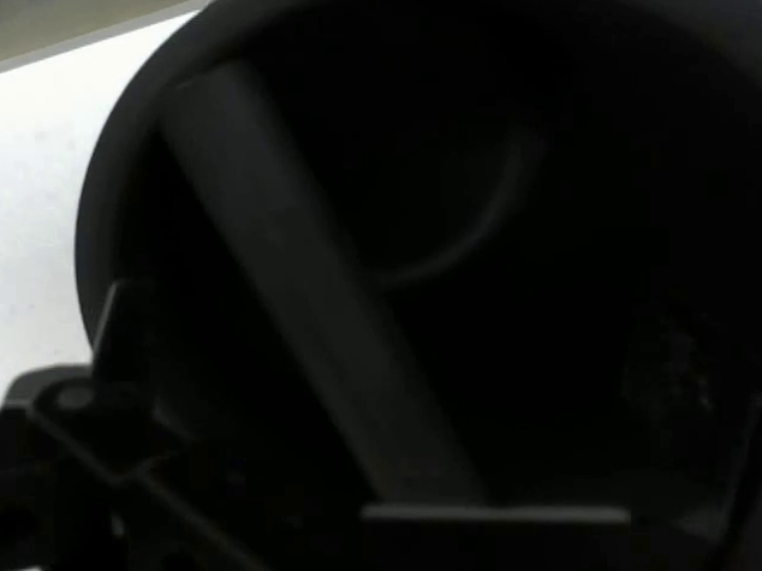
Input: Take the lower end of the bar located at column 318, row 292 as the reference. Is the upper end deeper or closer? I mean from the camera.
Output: closer
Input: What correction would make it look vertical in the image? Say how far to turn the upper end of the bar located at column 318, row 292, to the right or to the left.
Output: turn it 29° right
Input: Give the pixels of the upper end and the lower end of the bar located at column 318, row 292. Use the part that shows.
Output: column 197, row 76 and column 449, row 525
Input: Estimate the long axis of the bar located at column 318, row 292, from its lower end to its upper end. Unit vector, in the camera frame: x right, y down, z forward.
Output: (-0.44, -0.83, -0.33)
